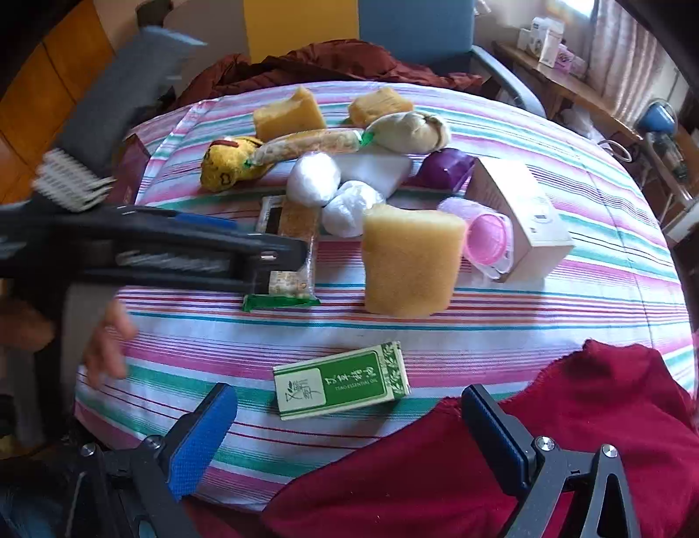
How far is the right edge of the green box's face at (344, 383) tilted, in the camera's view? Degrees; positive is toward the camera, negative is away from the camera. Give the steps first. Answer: Normal (right, down, forward): (-0.03, -0.46, -0.89)
Result: 3
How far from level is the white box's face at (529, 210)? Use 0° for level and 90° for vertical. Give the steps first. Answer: Normal (right, down, forward): (-0.06, -0.51, -0.86)
Up: (-0.04, -0.49, -0.87)
Result: 2 deg.
